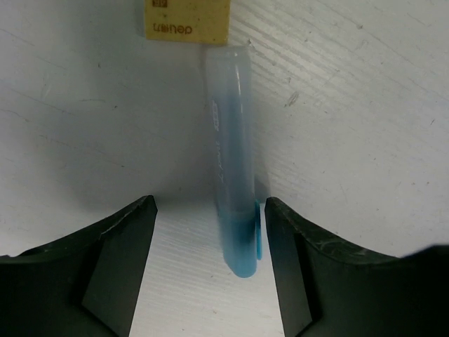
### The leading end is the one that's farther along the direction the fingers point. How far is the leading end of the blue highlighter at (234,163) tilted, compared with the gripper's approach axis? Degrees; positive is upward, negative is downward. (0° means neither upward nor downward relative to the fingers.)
58

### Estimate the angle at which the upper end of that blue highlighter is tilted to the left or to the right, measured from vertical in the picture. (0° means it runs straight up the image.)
4° left

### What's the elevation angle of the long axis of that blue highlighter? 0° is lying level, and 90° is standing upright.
7°

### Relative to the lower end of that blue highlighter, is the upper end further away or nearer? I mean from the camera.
nearer

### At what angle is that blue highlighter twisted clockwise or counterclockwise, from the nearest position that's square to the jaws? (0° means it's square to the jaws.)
6° CCW

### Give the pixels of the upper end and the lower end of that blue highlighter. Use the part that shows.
(225,46) and (242,277)

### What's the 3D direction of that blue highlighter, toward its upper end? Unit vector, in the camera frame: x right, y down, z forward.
x=-0.08, y=-0.95, z=-0.31

